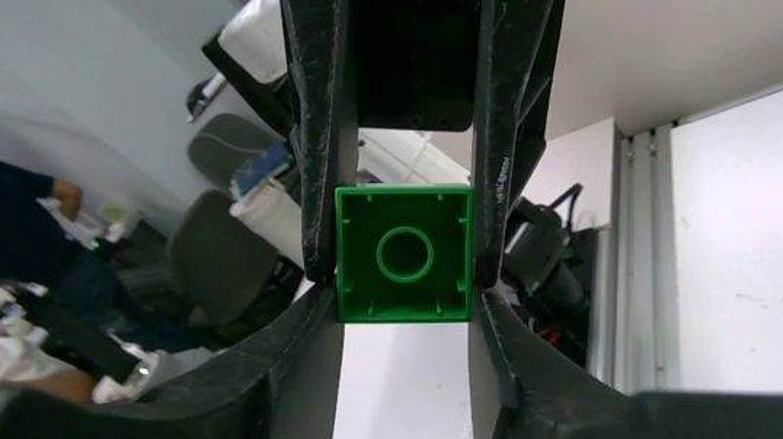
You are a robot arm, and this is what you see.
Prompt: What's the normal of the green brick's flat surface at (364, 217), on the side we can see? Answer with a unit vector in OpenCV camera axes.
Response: x=0.04, y=0.18, z=-0.98

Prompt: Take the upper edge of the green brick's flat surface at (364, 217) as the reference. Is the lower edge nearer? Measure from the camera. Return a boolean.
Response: False

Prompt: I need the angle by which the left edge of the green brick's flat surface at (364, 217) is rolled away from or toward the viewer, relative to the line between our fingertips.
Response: Toward the viewer by 6°

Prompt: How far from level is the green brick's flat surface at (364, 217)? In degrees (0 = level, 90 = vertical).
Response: 74°

